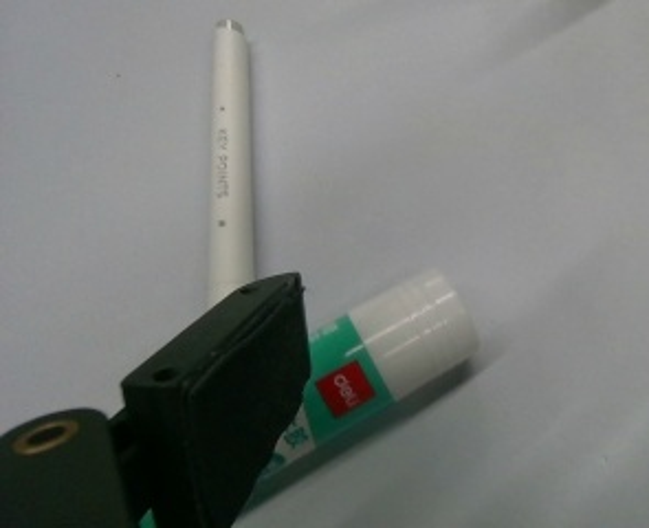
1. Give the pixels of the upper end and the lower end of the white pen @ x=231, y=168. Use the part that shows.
x=230, y=20 and x=232, y=303
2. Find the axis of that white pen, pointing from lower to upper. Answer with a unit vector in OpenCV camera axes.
[-0.09, -0.86, 0.50]
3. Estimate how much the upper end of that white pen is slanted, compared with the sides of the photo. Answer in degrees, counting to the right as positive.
-1
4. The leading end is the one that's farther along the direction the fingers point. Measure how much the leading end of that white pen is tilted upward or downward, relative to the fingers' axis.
45° up
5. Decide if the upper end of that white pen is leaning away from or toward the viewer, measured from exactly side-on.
Away
